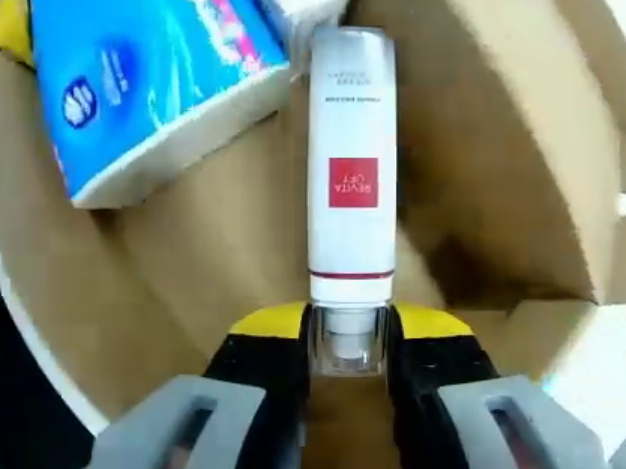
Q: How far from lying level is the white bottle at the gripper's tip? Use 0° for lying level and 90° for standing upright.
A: 9 deg
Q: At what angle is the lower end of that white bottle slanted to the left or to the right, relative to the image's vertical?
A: 0 deg
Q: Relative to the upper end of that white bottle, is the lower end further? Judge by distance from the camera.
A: yes
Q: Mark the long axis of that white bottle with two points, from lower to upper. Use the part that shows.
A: [349, 375] and [351, 27]
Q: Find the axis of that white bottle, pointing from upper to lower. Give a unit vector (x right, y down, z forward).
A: x=0.01, y=0.97, z=0.25
